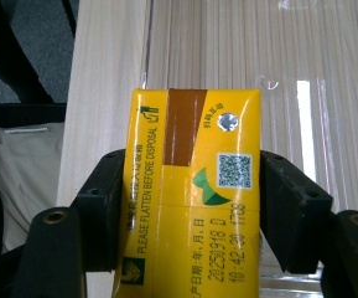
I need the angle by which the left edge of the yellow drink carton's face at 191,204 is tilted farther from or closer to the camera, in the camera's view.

0°

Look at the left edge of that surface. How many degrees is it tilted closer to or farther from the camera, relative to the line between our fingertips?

6° farther from the camera

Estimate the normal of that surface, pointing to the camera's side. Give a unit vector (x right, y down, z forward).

x=-0.04, y=-0.20, z=-0.98

